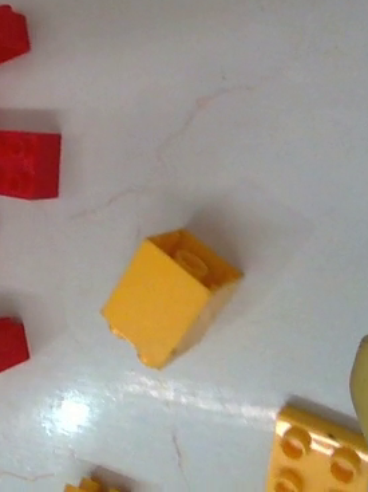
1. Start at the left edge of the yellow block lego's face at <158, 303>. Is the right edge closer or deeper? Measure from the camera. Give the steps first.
Normal (right, down, forward): x=-0.43, y=0.13, z=-0.89
Result: closer
